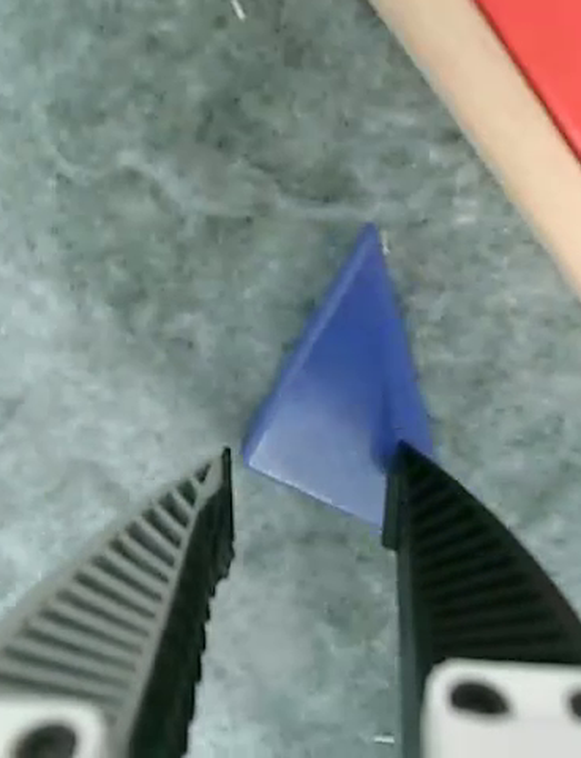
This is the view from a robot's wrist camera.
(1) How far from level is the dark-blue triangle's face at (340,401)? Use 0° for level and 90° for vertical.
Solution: 5 deg
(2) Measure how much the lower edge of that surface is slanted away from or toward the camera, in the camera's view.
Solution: Away from the camera by 23 deg
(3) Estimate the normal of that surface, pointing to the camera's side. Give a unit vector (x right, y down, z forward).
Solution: x=0.06, y=0.36, z=-0.93
